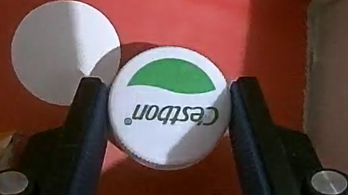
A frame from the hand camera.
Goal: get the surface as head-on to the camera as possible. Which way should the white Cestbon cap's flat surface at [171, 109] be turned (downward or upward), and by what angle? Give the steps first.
Normal (right, down, forward): (0.01, -0.18, -0.98)
Result: turn it downward by 9 degrees
